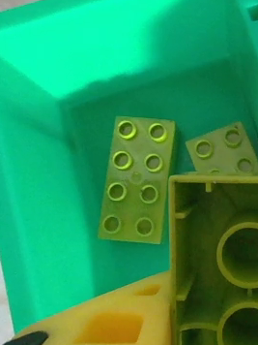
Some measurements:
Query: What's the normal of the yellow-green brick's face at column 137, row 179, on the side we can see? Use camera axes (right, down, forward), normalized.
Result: (-0.28, -0.15, -0.95)
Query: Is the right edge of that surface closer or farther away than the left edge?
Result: Closer
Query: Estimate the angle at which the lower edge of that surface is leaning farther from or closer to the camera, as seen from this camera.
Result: Closer by 8°
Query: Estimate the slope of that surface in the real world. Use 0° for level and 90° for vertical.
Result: 2°
